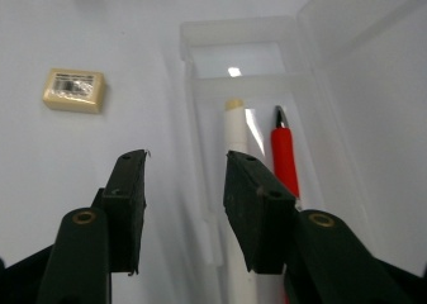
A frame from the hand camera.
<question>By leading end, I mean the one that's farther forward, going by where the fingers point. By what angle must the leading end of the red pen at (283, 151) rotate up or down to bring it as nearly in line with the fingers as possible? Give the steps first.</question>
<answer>Ends: upper (276, 105); lower (290, 198)
Axis, lower to upper (right, down, forward): x=-0.04, y=-0.92, z=0.39
Fingers: x=-0.19, y=-0.31, z=0.93
Result: Turn it down by 49°</answer>
